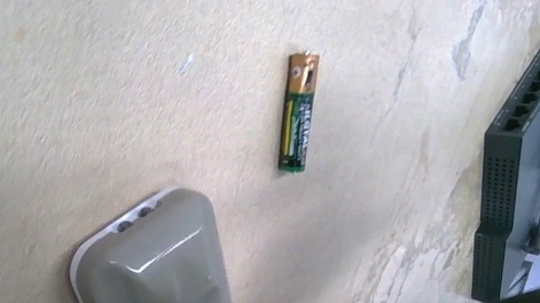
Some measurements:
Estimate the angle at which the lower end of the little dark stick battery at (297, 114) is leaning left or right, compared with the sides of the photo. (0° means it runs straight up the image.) Left by 6 deg.
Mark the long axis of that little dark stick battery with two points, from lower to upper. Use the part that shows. (291, 171) and (304, 53)
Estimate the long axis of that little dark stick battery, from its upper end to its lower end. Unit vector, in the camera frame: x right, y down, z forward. (-0.08, 0.99, 0.12)
